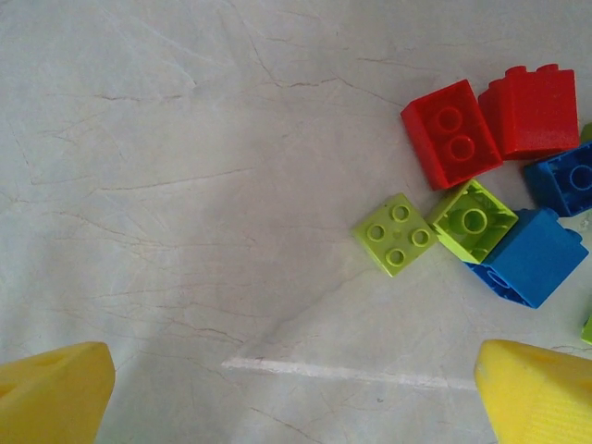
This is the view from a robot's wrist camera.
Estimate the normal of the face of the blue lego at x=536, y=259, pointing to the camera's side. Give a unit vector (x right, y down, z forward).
[0.01, -0.03, -1.00]
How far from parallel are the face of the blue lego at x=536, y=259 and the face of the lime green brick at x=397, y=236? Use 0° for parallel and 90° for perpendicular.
1°
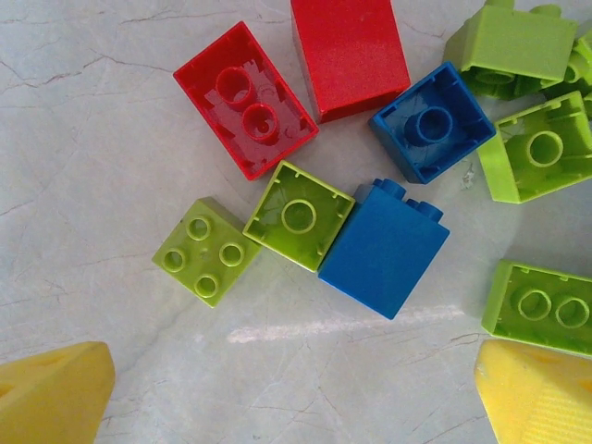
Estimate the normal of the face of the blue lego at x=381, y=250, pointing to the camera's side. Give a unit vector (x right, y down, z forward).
[-0.01, 0.11, -0.99]
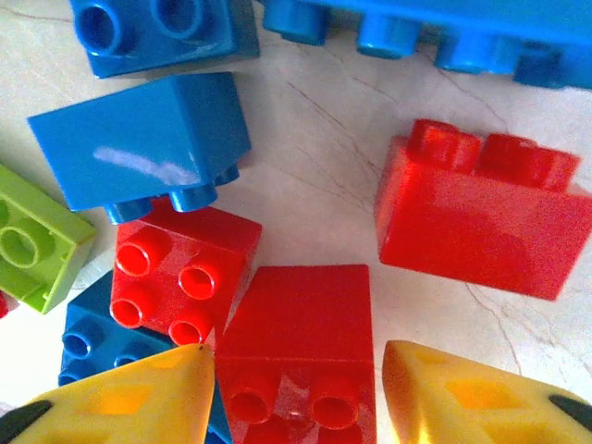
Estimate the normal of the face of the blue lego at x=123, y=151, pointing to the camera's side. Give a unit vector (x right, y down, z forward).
[-0.14, 0.37, -0.92]
